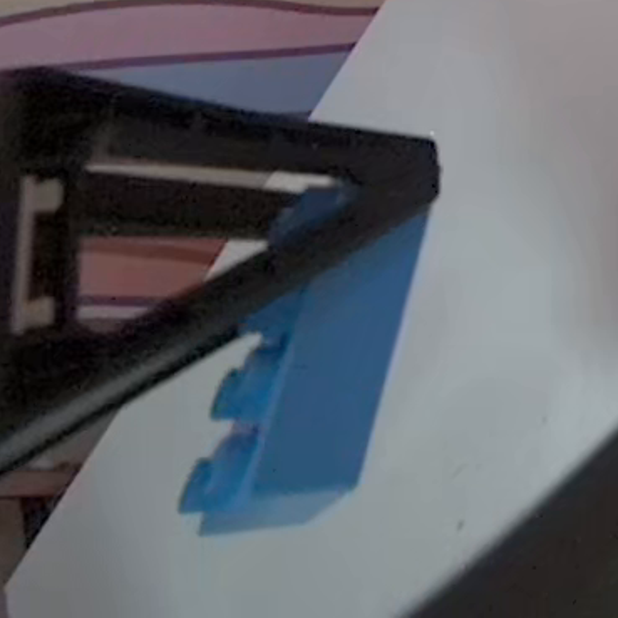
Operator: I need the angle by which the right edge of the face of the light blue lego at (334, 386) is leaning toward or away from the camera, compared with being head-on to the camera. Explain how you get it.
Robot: Normal (right, down, forward): [0.39, -0.14, -0.91]
Result: Away by 24°.
